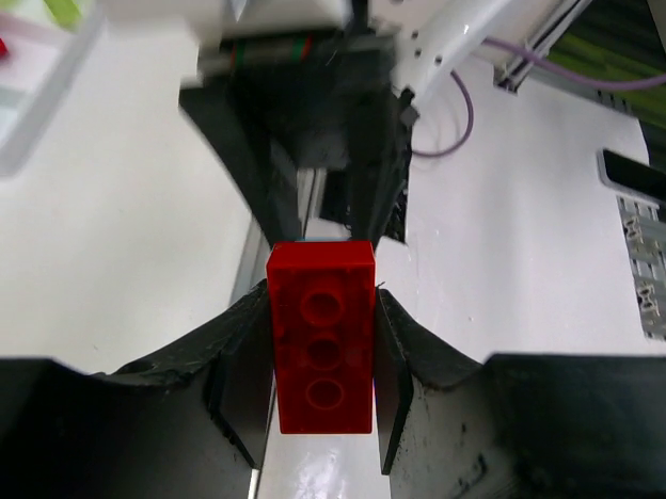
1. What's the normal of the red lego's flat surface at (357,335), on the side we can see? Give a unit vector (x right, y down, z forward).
[-0.01, 0.28, -0.96]
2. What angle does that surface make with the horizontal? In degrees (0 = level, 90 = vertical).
42 deg
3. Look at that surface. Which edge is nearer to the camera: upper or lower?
upper
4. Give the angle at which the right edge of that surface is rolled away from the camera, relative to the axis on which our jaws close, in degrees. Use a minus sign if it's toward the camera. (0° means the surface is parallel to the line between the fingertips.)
1
